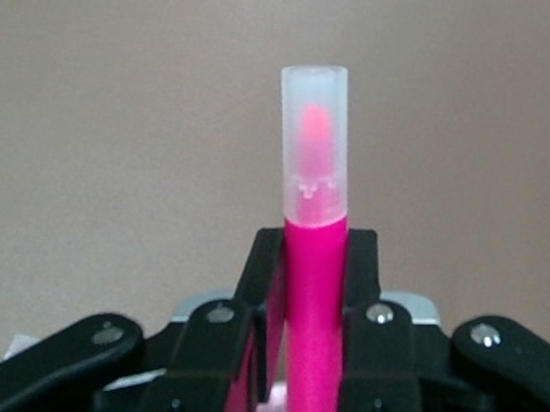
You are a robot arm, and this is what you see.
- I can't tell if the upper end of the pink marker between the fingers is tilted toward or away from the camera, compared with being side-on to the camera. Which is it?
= toward
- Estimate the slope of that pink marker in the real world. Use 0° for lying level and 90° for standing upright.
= 43°
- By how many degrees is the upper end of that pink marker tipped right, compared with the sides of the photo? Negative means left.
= 1
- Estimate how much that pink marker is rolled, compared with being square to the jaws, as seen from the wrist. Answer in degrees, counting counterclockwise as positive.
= -2
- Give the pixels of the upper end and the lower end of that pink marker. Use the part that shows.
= 317,67 and 311,411
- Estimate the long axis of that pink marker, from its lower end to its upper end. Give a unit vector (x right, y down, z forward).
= (0.00, -0.95, -0.31)
